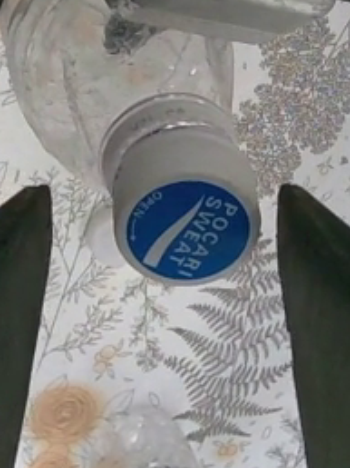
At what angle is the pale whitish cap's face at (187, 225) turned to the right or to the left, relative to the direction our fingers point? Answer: to the right by 6 degrees
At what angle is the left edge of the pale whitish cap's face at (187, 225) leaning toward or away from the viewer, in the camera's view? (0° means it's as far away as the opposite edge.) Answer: toward the viewer by 8 degrees
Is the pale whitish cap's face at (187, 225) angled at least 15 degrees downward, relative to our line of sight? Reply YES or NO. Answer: YES
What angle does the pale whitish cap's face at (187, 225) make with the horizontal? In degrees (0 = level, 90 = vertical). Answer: 16 degrees
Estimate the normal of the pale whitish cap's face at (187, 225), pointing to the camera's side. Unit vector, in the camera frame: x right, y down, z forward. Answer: (0.10, 0.59, -0.80)
